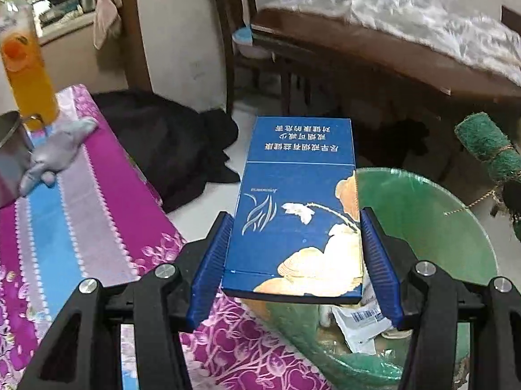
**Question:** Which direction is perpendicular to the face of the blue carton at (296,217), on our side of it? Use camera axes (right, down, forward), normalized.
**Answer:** (-0.12, -0.53, -0.84)

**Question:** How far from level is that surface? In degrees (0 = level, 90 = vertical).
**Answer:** 8 degrees.

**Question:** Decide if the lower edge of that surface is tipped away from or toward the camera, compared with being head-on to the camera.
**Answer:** Toward the camera.

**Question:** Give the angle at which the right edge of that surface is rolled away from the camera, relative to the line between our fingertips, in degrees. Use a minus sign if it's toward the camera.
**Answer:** -2

